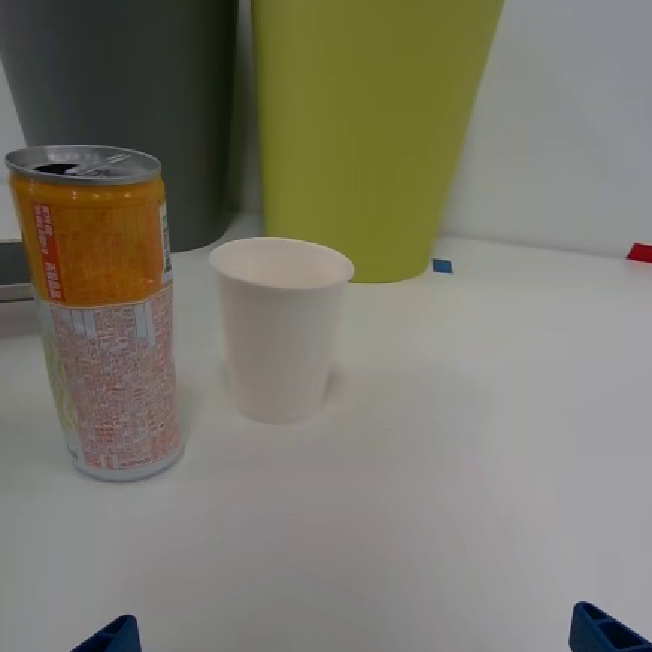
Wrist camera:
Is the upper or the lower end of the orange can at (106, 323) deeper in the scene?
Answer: the lower end
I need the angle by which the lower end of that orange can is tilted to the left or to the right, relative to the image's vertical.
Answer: to the right by 9 degrees
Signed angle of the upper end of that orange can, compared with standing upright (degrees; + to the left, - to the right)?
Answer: 0
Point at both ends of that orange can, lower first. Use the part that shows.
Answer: (131, 479) and (78, 145)
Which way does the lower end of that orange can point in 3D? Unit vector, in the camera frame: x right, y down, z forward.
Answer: x=-0.08, y=0.90, z=0.42
